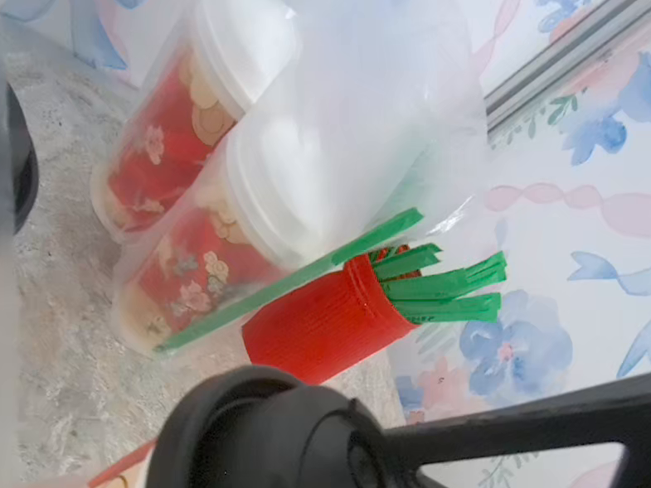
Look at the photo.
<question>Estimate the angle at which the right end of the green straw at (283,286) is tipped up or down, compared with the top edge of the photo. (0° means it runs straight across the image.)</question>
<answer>27 degrees up</answer>
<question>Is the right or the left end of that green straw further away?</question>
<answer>The left end</answer>
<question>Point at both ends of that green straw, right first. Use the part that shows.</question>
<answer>(421,215) and (156,352)</answer>
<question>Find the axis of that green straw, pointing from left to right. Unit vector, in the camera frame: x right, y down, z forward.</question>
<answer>[0.77, -0.36, -0.52]</answer>
